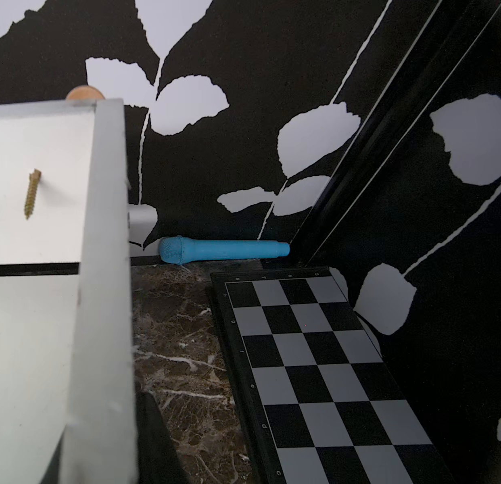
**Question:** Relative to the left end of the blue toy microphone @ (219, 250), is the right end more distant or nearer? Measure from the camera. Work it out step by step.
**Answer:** Ends: right (289, 249); left (159, 250)
Axis, left to right (right, down, forward): (0.85, 0.00, 0.53)
Result: More distant

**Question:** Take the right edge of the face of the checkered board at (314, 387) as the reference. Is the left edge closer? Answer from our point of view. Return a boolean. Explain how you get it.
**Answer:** Normal (right, down, forward): (0.28, -0.65, -0.71)
Result: True

